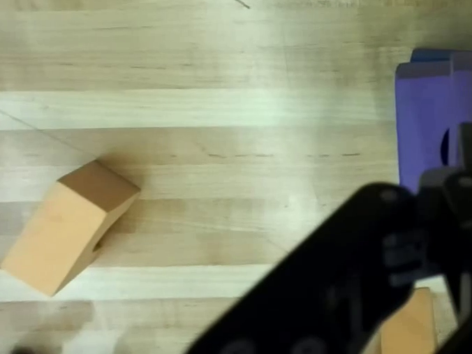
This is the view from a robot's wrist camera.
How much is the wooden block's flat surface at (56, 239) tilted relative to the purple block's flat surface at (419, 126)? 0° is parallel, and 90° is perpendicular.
3 degrees
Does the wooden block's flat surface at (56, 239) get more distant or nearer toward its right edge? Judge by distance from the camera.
nearer
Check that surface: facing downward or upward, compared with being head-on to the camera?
down
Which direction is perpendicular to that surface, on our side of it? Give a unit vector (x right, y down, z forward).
[-0.37, 0.35, -0.86]
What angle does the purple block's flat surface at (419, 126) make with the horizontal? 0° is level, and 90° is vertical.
4 degrees
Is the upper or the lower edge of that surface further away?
lower
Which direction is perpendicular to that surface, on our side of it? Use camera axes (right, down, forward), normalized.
[-0.41, 0.35, -0.84]
